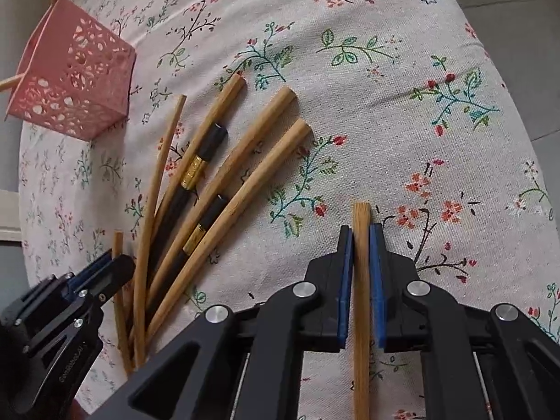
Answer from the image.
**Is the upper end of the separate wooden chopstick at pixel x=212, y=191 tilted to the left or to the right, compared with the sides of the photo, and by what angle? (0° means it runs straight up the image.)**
Right by 35 degrees.

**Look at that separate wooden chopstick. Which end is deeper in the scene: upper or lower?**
Lower.

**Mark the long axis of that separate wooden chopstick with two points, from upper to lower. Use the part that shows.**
x=291, y=90 and x=147, y=298

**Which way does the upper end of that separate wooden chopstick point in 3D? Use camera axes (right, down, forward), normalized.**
x=0.61, y=-0.76, z=-0.23

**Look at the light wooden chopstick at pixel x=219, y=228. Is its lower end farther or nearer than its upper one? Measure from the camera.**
Farther.

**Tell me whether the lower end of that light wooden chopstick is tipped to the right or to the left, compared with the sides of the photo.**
Left.

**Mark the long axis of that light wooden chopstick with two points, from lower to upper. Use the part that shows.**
x=146, y=338 and x=306, y=122

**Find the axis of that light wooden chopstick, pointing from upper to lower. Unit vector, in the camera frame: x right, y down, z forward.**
x=-0.63, y=0.74, z=0.25

